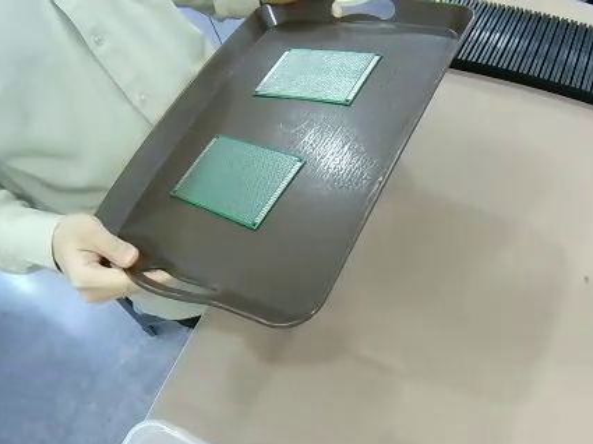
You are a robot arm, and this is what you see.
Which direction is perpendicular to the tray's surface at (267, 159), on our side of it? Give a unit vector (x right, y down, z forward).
(-0.35, -0.54, -0.76)
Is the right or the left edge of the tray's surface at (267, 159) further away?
Left
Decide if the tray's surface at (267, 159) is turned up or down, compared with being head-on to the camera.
Up
